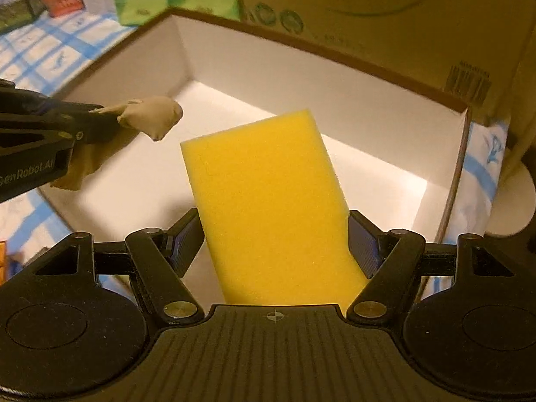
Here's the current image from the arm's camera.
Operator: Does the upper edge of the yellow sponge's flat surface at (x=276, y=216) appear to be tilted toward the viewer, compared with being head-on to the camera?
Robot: no
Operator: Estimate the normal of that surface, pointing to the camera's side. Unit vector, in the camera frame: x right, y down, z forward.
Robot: [-0.01, -0.20, -0.98]
